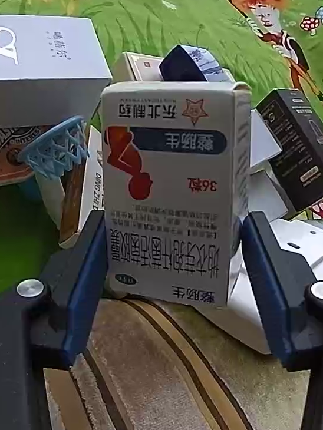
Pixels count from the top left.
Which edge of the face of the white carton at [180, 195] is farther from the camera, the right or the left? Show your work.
Normal (right, down, forward): x=-0.25, y=0.35, z=-0.90
Result: The left edge.
